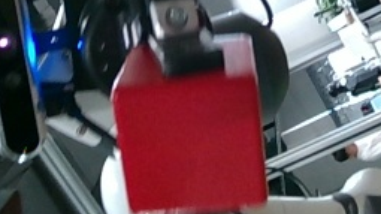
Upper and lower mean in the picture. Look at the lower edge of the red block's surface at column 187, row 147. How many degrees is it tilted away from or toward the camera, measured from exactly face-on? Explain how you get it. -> Normal (right, down, forward): x=-0.04, y=0.34, z=-0.94
Result: Away from the camera by 24°.
